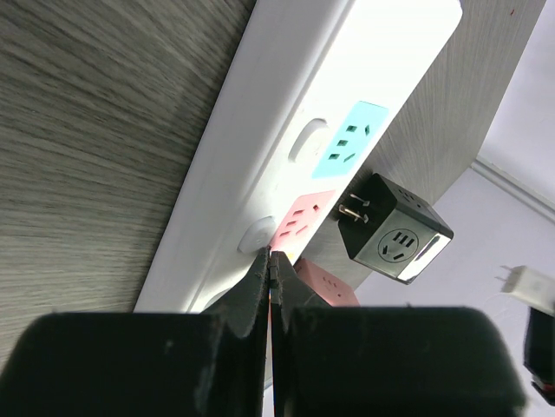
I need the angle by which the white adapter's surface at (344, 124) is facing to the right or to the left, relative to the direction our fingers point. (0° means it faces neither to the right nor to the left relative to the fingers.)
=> 39 deg to the right
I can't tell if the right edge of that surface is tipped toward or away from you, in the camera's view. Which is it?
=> away from me
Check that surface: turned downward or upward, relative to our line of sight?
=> downward
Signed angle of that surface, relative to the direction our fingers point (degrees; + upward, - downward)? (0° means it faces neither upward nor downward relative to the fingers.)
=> -6
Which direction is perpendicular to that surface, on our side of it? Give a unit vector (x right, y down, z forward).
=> x=0.63, y=0.64, z=-0.43
